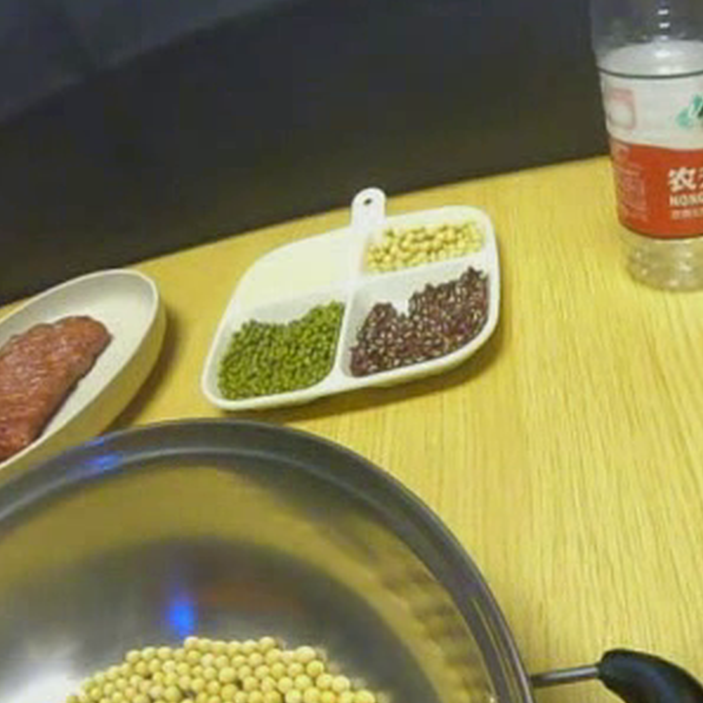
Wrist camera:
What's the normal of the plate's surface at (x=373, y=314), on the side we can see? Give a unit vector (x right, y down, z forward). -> [-0.36, -0.73, -0.58]
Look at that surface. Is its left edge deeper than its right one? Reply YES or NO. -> YES
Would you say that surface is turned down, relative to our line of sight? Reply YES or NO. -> NO
